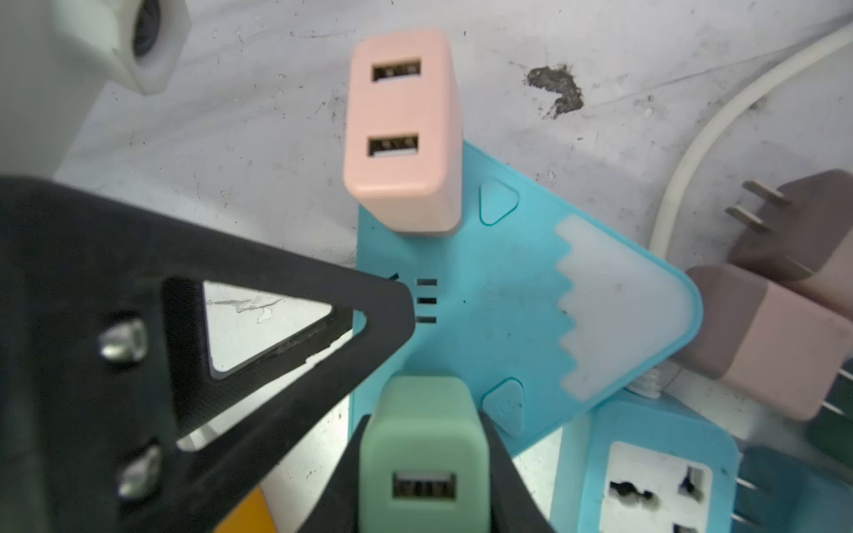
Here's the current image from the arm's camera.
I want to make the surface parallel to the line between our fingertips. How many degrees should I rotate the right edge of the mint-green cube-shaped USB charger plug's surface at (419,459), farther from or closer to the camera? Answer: Turn it 4° farther from the camera.
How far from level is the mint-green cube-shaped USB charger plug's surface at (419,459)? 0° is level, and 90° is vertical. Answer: 9°.
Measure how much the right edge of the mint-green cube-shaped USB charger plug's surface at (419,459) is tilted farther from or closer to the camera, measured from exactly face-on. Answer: 4° closer to the camera.
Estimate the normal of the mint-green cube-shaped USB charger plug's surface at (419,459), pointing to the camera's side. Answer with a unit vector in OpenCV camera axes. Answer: [-0.05, -0.14, -0.99]
